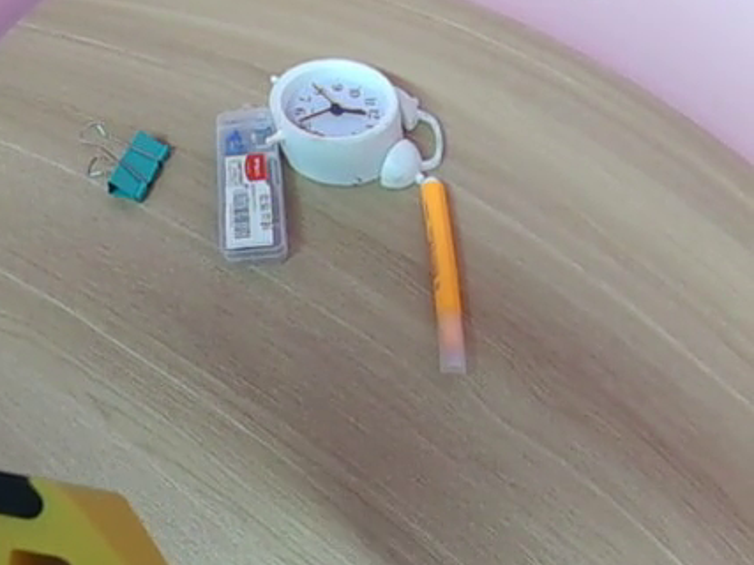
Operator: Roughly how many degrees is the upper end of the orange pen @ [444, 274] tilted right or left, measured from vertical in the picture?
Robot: 7° left
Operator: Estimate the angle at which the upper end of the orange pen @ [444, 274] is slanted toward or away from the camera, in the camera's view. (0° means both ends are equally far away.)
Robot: 31° away
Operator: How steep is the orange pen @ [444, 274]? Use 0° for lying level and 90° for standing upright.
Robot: 2°
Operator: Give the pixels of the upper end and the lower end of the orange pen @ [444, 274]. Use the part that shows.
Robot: [430, 177] and [453, 373]
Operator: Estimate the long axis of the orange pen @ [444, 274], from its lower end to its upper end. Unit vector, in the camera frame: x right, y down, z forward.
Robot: [-0.02, -0.86, 0.50]
